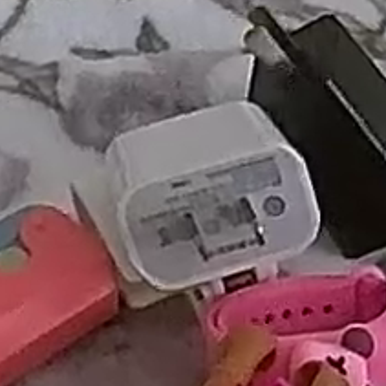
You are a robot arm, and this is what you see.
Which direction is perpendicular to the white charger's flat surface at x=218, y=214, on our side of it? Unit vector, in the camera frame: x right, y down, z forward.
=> x=0.11, y=0.27, z=-0.96
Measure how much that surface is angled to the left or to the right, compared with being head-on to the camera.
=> To the right by 8°
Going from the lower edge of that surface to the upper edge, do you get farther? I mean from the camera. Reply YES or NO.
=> NO
